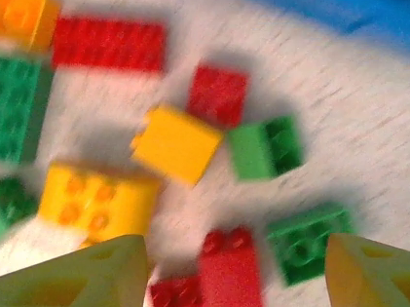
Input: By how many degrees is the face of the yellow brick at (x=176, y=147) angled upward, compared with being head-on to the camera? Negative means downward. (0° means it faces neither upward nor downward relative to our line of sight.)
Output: -5
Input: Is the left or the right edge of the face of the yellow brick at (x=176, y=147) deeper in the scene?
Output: The left edge.
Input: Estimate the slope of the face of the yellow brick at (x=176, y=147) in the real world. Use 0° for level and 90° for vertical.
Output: 1 degree.
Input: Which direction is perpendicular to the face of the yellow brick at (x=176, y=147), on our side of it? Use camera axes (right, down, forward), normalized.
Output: [-0.11, 0.10, -0.99]
